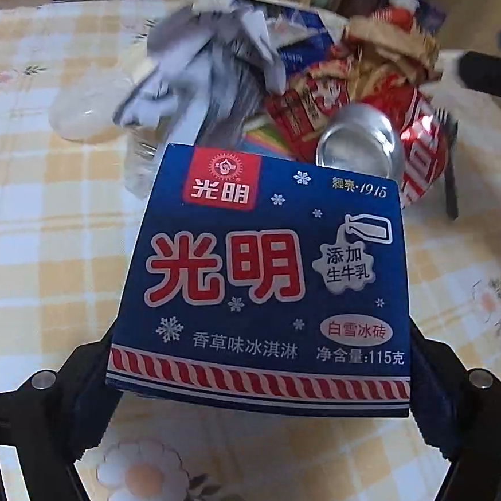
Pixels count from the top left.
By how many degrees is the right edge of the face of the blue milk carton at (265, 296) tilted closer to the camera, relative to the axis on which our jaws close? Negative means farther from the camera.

-6

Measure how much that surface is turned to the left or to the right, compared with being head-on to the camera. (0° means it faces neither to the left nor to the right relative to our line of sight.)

right by 8°

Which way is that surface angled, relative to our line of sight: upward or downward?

up

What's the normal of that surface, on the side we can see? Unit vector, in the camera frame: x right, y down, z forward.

[0.09, -0.44, -0.89]

